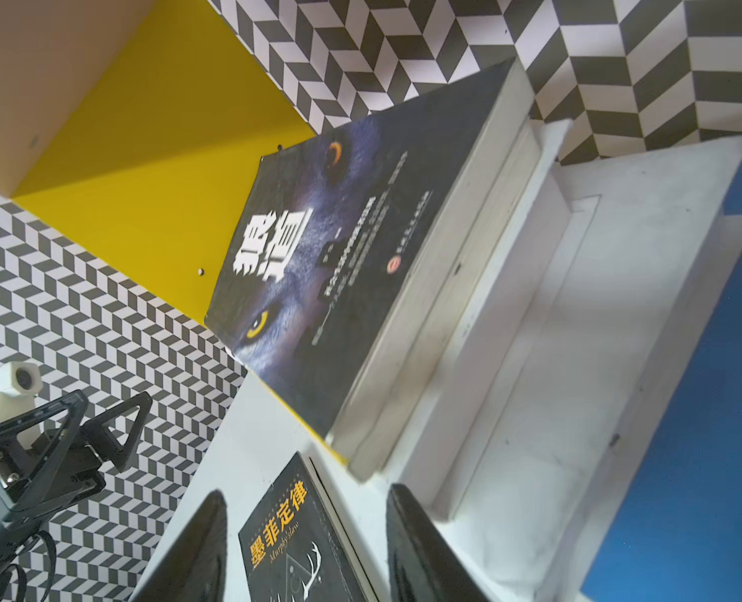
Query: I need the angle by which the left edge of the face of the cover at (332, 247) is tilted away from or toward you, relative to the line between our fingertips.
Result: 51 degrees away
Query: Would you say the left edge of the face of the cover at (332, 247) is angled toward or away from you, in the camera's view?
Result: away
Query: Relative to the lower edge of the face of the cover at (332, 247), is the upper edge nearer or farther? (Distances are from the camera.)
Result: farther
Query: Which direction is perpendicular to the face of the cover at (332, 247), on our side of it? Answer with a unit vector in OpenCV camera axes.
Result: [-0.60, -0.41, -0.68]
